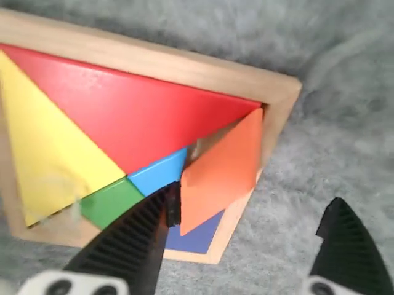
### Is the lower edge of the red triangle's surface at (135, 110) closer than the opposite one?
No

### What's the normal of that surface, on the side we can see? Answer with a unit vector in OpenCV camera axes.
(-0.03, 0.56, -0.83)

